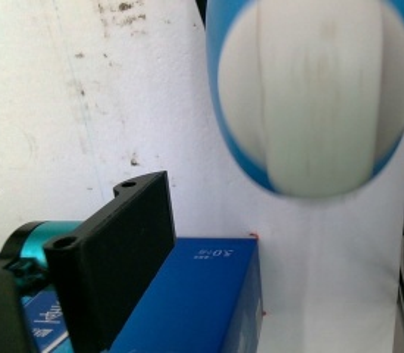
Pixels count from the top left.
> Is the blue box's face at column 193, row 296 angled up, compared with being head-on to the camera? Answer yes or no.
Yes
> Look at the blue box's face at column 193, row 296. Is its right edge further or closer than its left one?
Closer
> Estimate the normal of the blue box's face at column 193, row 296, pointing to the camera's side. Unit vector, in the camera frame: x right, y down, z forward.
(-0.11, -0.94, -0.33)
